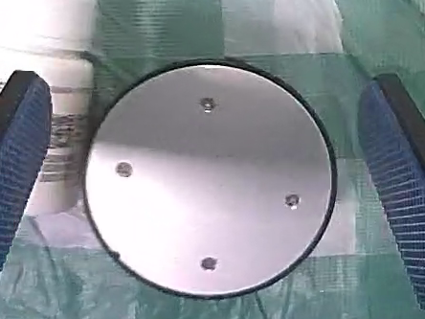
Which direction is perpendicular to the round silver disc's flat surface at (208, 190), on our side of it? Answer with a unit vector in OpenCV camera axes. x=-0.01, y=0.21, z=-0.98
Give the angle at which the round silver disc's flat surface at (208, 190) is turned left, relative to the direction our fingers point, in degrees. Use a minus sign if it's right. 2
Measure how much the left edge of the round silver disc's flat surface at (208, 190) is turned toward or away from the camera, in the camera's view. 1° away.
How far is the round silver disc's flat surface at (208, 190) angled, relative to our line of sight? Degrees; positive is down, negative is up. 15
